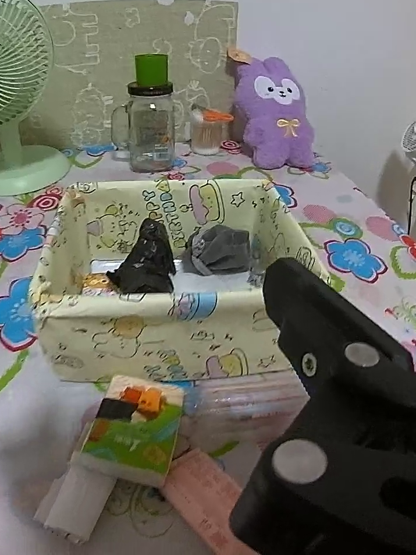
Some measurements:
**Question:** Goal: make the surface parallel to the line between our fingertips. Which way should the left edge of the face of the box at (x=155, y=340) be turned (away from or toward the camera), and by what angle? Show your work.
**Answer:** Normal (right, down, forward): x=0.19, y=0.67, z=-0.72
Line between the fingertips: x=0.98, y=-0.02, z=0.21
Result: turn it 1° away from the camera

